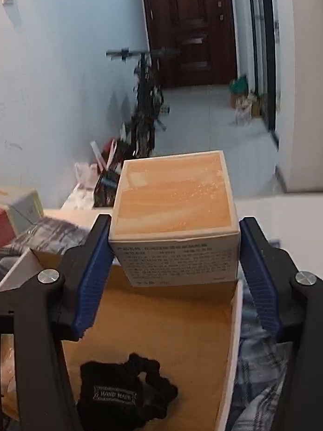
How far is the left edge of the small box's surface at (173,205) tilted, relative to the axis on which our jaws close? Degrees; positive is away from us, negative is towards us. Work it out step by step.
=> Normal (right, down, forward): x=-0.14, y=-0.61, z=-0.78
Line between the fingertips: x=1.00, y=0.01, z=-0.04
Result: 7
